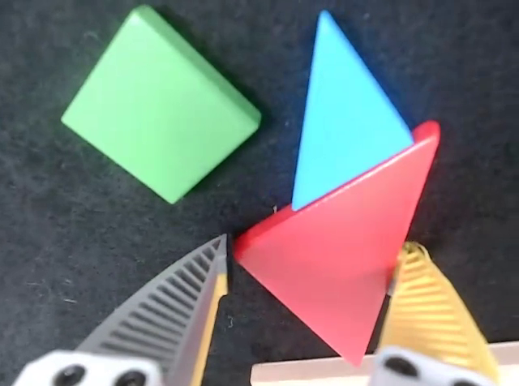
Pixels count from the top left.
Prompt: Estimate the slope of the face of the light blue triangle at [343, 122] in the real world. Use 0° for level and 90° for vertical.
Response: 1°

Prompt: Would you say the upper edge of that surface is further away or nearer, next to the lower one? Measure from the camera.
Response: nearer

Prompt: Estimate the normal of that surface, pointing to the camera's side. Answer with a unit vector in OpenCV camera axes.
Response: (-0.15, 0.57, -0.81)

